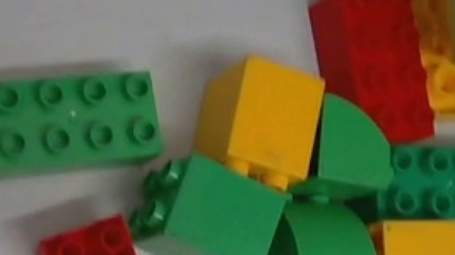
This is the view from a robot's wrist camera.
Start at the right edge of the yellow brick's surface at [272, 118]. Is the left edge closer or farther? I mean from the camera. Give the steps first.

Normal (right, down, forward): x=0.48, y=-0.26, z=-0.84
Result: closer

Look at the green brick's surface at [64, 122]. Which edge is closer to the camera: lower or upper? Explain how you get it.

Normal (right, down, forward): x=0.48, y=-0.26, z=-0.84
Result: the lower edge

